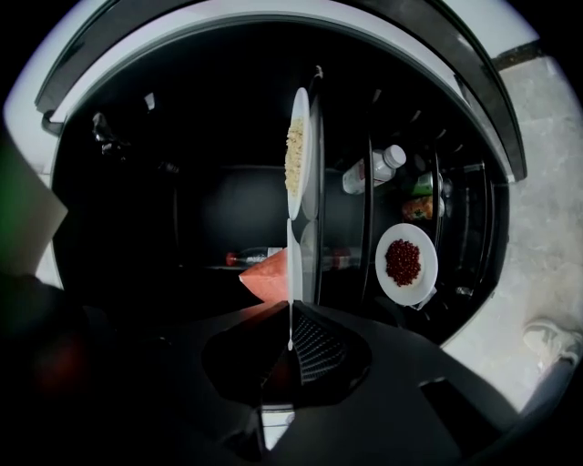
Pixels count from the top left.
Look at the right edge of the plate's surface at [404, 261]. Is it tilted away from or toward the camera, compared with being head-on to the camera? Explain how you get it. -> Normal (right, down, forward): x=-0.99, y=0.01, z=-0.15
Result: Toward.
